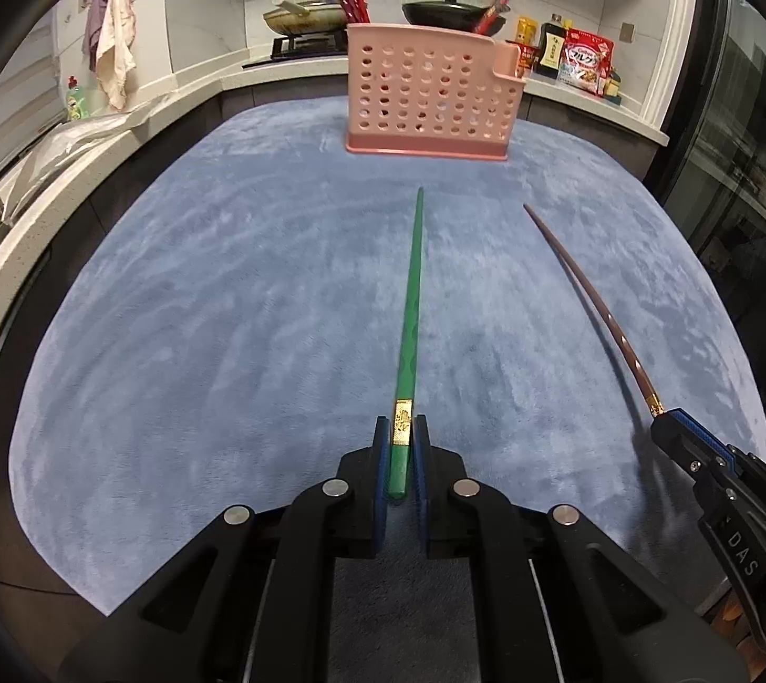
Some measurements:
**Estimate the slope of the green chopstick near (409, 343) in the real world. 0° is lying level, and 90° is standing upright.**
4°

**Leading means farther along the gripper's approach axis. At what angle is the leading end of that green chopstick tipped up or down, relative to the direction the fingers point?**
37° up

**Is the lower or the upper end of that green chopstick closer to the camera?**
lower

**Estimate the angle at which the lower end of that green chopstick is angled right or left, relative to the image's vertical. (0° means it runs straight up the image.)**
5° left

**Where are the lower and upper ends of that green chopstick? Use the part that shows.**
(396, 498) and (420, 187)

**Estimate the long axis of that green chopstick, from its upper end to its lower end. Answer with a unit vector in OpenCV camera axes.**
[-0.11, 0.79, -0.60]

